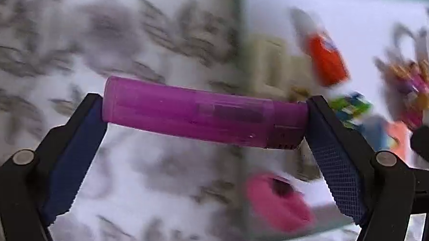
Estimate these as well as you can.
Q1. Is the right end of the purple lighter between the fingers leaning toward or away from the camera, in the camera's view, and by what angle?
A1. Away by 3 degrees

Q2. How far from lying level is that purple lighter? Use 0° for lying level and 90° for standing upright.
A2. 3 degrees

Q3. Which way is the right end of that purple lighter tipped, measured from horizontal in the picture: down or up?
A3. Down

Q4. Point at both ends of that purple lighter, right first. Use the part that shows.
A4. (307, 128) and (102, 99)

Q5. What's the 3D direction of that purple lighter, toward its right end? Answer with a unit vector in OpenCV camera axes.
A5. (0.99, 0.14, 0.09)

